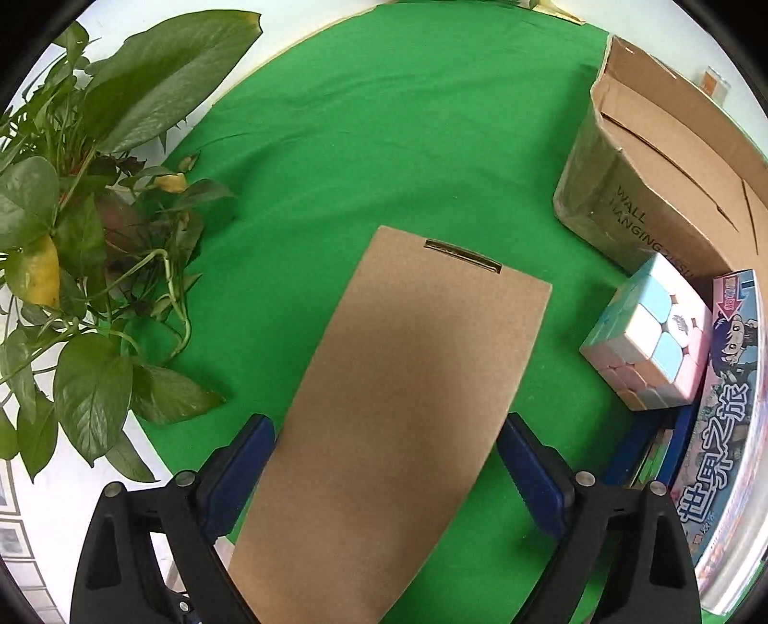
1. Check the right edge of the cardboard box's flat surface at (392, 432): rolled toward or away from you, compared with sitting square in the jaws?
Toward
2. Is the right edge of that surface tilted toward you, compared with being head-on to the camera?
Yes
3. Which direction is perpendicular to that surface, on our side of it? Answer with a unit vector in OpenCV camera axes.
[-0.17, -0.25, -0.95]
